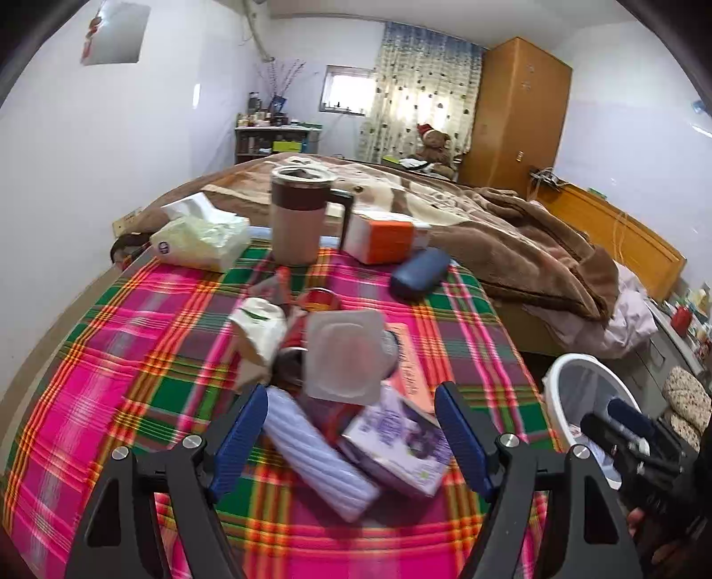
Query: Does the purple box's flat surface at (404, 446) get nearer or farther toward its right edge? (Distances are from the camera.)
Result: farther
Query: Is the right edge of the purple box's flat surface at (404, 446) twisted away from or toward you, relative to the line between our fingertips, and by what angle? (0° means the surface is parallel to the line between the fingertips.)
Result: 7° away
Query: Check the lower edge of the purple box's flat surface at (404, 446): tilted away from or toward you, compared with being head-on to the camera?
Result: toward
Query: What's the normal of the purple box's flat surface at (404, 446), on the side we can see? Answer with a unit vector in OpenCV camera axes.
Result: x=0.14, y=-0.67, z=-0.73
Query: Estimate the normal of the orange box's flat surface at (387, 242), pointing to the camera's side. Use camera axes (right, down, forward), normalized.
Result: x=0.53, y=0.42, z=-0.74
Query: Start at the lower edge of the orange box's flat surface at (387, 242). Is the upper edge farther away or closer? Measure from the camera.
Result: closer
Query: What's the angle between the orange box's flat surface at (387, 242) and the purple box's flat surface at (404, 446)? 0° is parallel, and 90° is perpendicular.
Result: 70°
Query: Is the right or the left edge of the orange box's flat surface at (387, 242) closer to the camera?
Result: left
